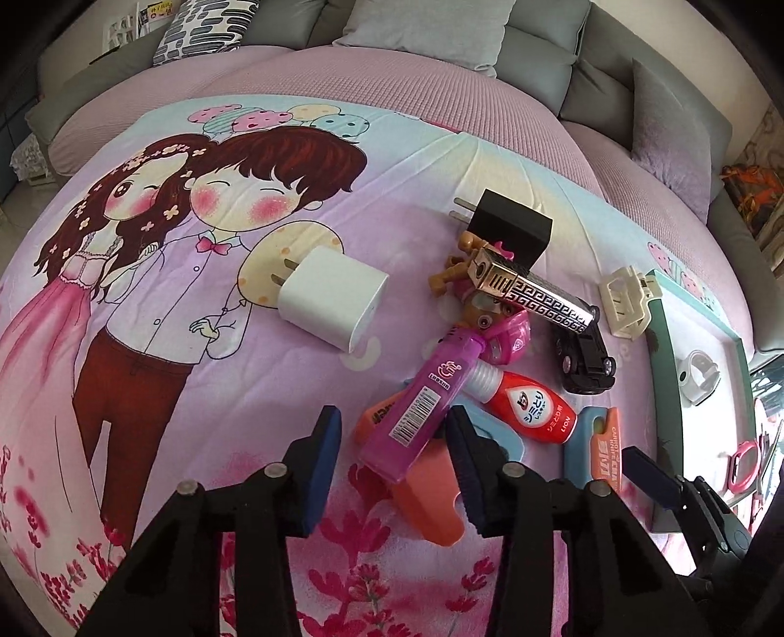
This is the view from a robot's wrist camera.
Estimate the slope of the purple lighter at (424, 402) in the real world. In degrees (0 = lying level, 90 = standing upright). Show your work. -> Ends: upper (472, 331); lower (374, 472)
Axis, lower to upper (right, down, forward): (0.58, -0.67, 0.47)
Up: (0.17, -0.48, -0.86)
Result: 1°
